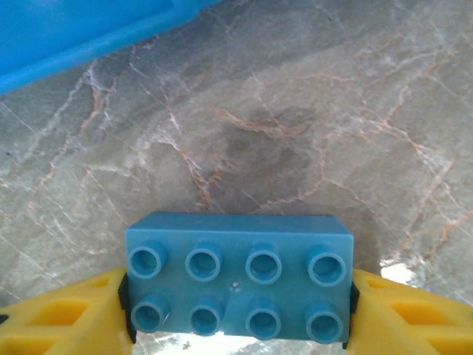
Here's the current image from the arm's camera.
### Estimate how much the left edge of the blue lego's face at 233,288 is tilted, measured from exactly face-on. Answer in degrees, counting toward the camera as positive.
-7

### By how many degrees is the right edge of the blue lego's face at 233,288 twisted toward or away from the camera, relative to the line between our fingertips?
5 degrees toward.

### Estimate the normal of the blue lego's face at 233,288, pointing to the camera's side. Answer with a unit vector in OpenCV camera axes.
[-0.11, 0.04, -0.99]

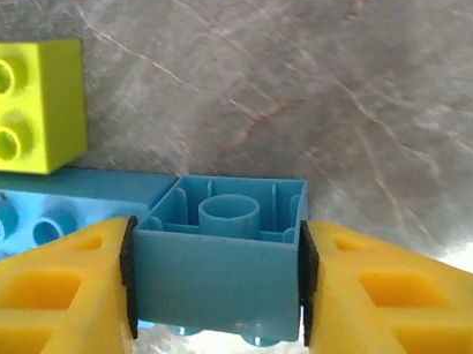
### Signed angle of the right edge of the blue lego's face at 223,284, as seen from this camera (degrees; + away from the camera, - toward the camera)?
-13

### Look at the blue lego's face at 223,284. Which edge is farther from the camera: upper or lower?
Lower.

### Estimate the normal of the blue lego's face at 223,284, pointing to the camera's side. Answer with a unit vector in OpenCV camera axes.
[-0.17, 0.30, -0.94]

